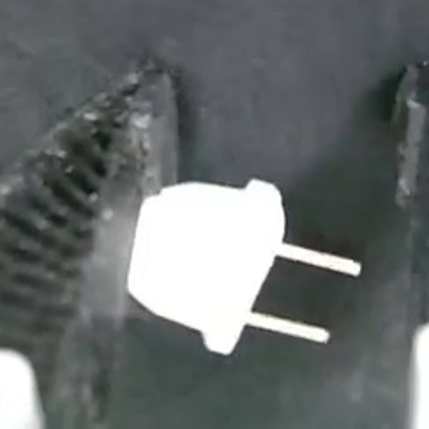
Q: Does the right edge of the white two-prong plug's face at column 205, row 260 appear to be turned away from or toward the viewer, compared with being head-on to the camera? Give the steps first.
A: Normal (right, down, forward): (0.20, 0.57, -0.80)
Result: away from the viewer
